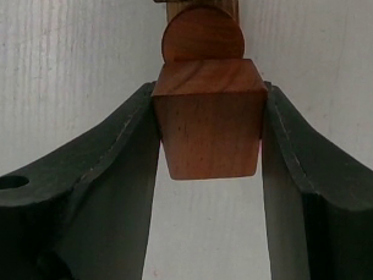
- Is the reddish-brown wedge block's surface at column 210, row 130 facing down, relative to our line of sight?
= Yes.
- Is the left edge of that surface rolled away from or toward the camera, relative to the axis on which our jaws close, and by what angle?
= Toward by 3 degrees.
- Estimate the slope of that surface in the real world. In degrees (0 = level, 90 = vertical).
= 38 degrees.
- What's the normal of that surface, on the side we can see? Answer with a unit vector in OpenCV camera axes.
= x=-0.02, y=0.83, z=-0.55
